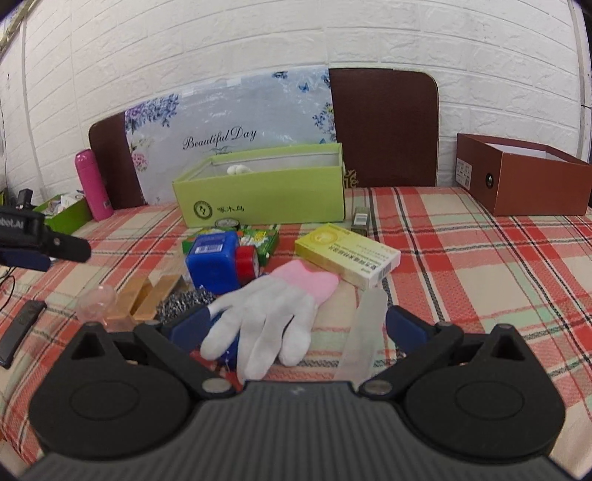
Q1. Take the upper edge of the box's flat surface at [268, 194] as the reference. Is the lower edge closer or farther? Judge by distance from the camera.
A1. Farther.

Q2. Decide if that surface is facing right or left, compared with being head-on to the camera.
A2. Left.

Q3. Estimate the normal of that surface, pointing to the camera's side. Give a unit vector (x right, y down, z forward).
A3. x=-0.14, y=0.55, z=-0.82

